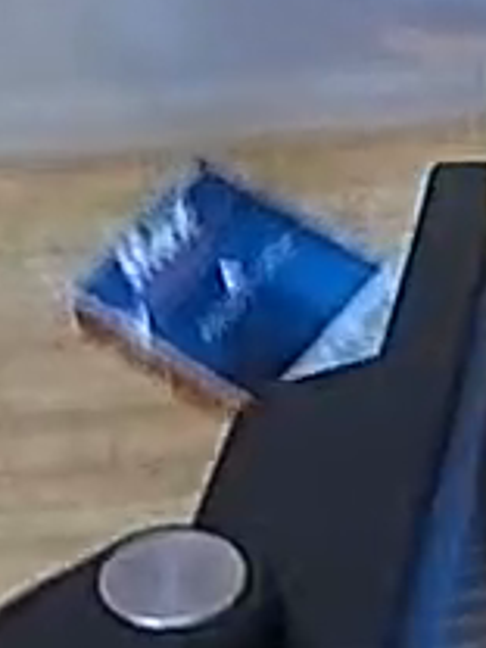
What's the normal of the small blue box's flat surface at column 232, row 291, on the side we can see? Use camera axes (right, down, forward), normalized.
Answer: x=-0.09, y=-0.55, z=-0.83
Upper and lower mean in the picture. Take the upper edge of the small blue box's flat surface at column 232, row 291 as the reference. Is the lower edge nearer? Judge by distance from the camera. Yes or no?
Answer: Yes
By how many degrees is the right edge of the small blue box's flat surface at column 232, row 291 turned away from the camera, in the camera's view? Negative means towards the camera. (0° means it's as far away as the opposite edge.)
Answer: -6
